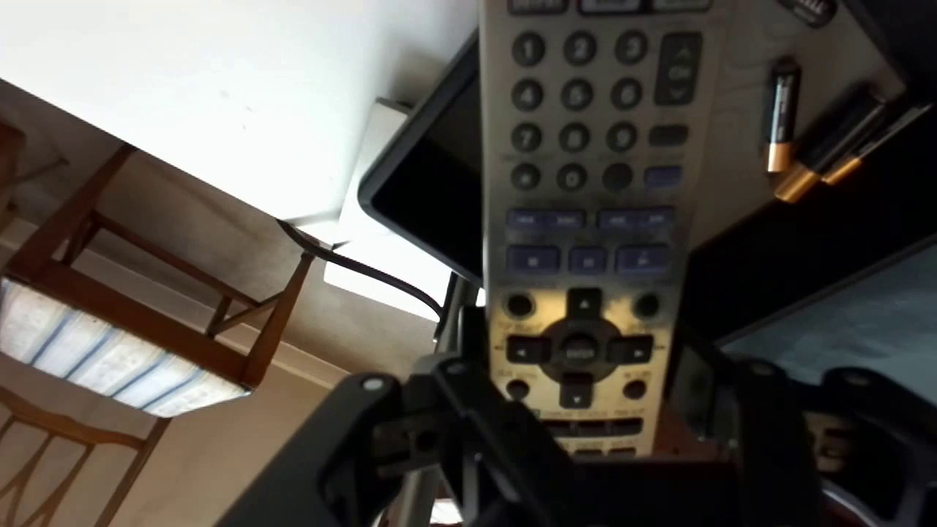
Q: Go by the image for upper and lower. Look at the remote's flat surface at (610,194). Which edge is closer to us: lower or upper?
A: The upper edge
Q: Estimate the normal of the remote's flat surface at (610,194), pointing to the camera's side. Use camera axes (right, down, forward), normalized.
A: x=-0.03, y=0.44, z=-0.90
